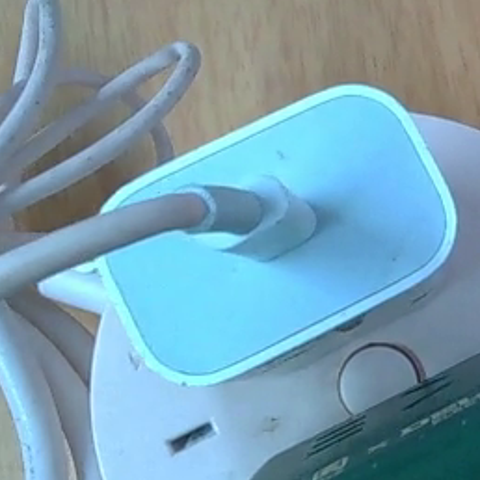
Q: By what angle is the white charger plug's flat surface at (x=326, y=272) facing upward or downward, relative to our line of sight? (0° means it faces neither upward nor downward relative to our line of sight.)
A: 11 deg up
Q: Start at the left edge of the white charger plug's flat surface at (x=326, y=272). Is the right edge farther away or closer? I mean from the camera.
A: closer
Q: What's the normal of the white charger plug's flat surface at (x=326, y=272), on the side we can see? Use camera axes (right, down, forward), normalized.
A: [-0.37, -0.22, -0.90]
